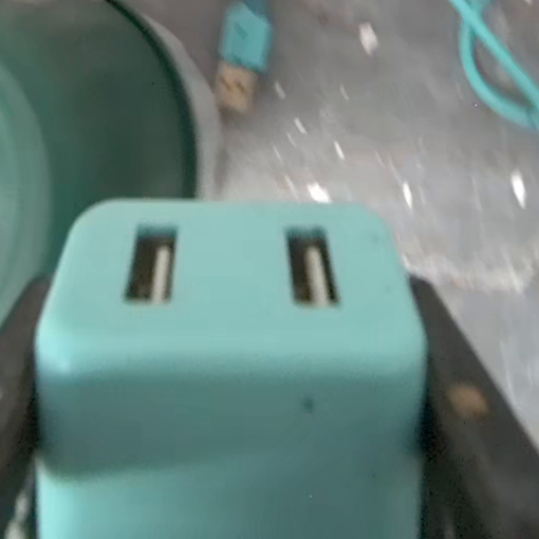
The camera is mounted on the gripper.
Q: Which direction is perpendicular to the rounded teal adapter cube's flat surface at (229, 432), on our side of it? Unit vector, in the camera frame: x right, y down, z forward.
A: [0.06, 0.59, -0.81]
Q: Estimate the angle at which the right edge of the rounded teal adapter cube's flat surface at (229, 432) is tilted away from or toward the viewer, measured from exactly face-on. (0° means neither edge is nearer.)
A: Away by 1 degree
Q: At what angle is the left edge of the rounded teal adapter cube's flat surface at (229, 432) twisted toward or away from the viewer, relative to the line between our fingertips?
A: Toward by 2 degrees
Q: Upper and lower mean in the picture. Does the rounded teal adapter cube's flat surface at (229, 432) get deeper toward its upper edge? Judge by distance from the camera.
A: No
